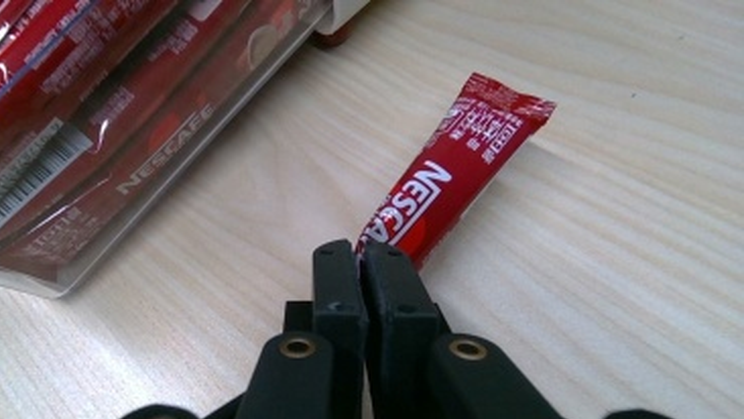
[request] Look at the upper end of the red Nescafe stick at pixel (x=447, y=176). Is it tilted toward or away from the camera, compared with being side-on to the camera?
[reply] Away from the camera.
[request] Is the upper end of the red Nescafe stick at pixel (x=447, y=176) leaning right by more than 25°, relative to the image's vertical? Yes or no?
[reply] Yes.
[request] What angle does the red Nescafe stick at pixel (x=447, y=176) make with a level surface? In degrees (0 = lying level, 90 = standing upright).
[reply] 10°.
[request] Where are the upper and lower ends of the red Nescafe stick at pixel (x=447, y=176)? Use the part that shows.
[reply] (x=524, y=81) and (x=379, y=260)
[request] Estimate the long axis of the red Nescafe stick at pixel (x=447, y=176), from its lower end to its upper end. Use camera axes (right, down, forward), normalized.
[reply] [0.61, -0.75, 0.26]
